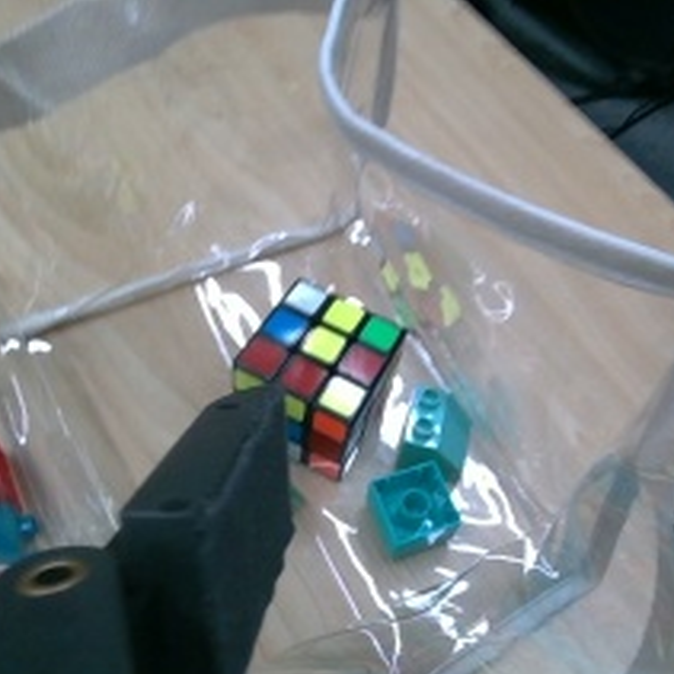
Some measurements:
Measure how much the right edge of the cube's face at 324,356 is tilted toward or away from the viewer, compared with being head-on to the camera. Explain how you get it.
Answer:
Normal (right, down, forward): x=0.10, y=-0.58, z=-0.81
Result: away from the viewer by 6°
